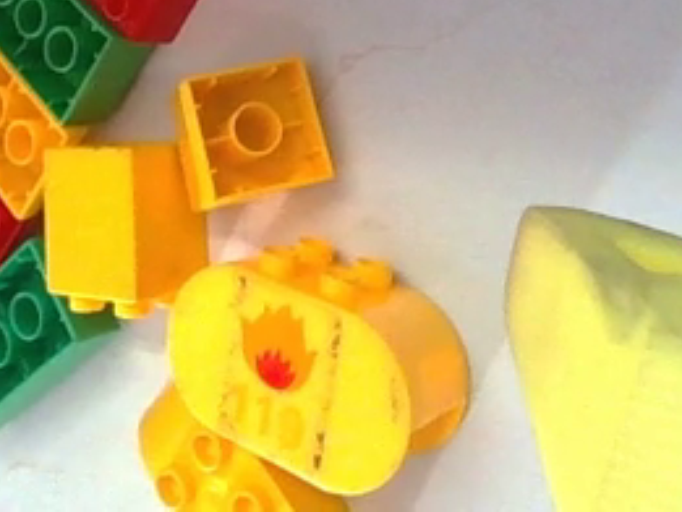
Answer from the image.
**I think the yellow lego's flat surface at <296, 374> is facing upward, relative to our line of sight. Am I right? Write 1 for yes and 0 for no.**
0

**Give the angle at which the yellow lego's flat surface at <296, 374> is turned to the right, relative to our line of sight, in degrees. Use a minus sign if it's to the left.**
-31

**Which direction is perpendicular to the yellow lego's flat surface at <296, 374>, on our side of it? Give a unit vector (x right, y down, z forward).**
x=-0.47, y=0.15, z=-0.87

